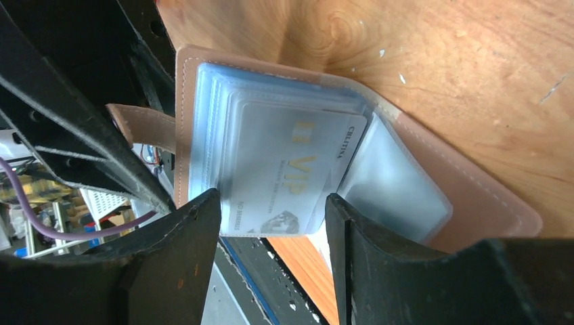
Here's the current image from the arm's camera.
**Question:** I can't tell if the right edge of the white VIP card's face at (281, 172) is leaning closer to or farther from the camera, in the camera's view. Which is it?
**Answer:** Farther from the camera.

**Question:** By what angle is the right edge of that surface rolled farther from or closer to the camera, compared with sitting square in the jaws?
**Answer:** 9 degrees farther from the camera.

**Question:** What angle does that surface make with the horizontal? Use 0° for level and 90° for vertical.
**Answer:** 62 degrees.

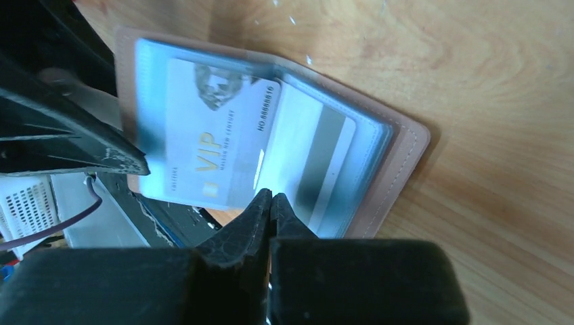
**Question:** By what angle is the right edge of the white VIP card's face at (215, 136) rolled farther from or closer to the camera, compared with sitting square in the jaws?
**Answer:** 4 degrees farther from the camera.

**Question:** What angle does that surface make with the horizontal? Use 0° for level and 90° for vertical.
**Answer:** 46 degrees.

